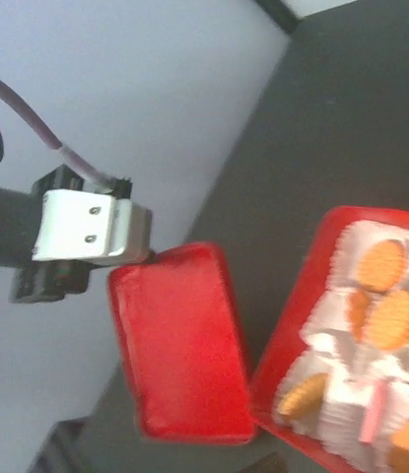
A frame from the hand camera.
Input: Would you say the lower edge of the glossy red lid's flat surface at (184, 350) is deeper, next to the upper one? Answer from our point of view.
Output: Yep
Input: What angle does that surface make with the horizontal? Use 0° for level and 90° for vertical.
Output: 33 deg
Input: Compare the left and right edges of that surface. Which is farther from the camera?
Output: The left edge
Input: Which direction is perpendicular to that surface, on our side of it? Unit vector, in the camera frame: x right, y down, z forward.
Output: (-0.74, 0.10, -0.66)
